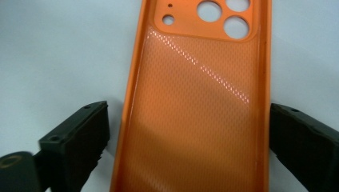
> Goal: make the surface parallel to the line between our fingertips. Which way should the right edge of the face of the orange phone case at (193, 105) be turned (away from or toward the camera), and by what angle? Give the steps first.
Normal (right, down, forward): [-0.02, -0.23, -0.97]
Line between the fingertips: [1.00, 0.01, 0.01]
Result: Turn it away from the camera by 2 deg
